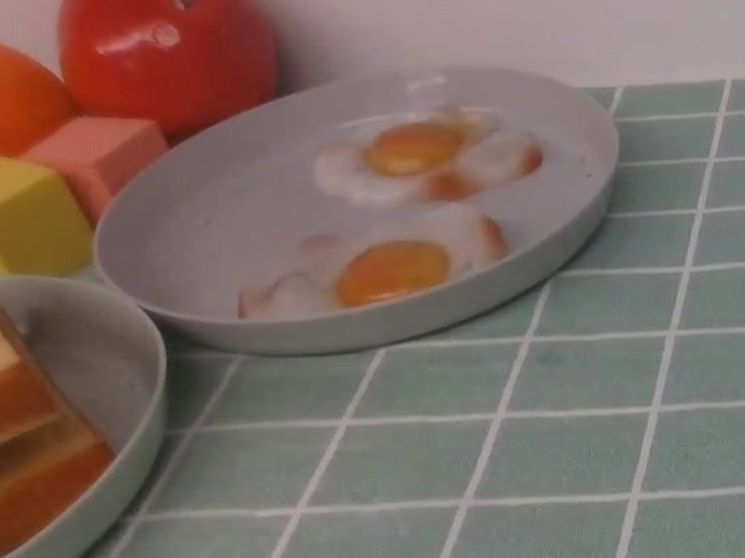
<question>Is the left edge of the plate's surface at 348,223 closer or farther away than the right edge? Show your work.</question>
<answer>Normal (right, down, forward): x=-0.33, y=-0.82, z=-0.47
Result: Farther away.</answer>
